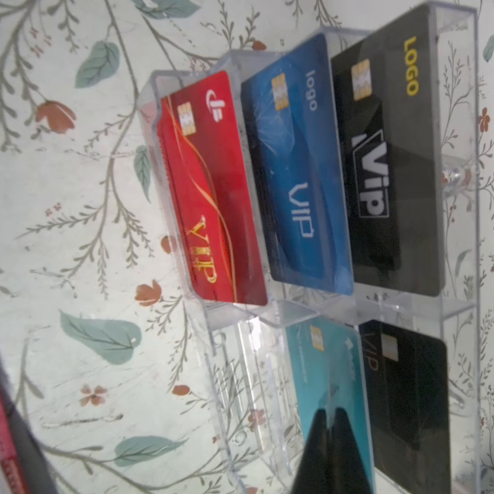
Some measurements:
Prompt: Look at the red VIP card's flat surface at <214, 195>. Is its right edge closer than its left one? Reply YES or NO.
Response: YES

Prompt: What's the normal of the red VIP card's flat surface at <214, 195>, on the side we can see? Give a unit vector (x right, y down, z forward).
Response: [-0.68, 0.23, -0.69]

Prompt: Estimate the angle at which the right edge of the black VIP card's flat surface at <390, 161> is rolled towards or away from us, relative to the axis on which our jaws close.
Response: towards by 45°

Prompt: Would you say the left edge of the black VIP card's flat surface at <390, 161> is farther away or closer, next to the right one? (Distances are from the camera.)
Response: farther away

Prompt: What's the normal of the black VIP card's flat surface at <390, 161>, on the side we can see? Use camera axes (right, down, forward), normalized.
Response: [-0.85, 0.24, -0.47]

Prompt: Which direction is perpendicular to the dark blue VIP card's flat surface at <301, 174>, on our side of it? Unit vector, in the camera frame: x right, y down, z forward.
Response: [-0.82, 0.24, -0.52]

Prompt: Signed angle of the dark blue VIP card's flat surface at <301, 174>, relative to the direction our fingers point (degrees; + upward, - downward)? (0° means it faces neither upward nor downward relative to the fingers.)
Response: 6

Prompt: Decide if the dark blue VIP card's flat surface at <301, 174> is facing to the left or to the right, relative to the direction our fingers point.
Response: left

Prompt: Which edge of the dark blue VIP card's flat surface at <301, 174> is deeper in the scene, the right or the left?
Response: left

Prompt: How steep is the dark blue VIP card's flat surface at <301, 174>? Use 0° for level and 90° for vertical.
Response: 73°

